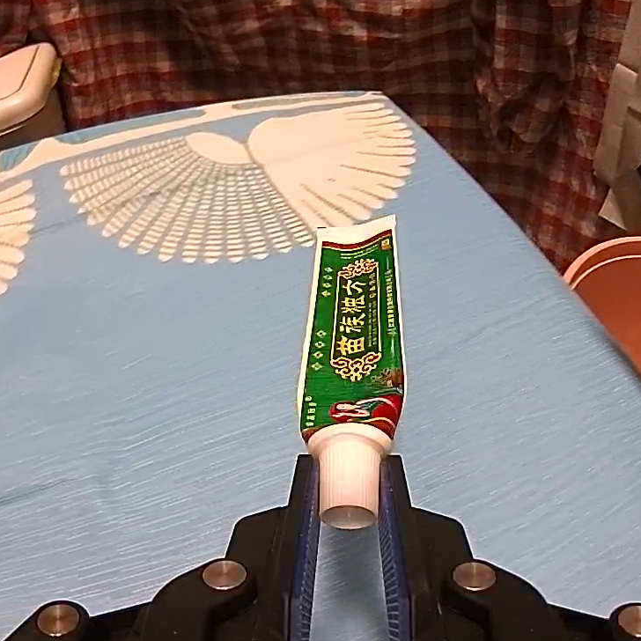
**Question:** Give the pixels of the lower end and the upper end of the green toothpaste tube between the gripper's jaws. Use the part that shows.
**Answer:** (343, 528) and (355, 214)

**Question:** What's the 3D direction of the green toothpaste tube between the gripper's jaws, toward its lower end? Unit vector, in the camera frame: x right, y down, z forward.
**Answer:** x=-0.07, y=0.69, z=-0.72

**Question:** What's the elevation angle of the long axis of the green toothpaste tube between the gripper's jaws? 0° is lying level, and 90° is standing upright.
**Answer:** 4 deg.

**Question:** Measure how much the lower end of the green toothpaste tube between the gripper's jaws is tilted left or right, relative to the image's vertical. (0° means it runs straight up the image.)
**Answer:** 2 deg left.

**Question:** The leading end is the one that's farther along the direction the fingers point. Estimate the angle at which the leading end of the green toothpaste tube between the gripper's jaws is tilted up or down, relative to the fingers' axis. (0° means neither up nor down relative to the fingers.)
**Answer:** 30 deg up.

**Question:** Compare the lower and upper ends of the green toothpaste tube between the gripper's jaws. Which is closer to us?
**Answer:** Lower.

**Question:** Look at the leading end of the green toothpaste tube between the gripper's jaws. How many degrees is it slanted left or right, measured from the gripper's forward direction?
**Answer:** 2 deg right.

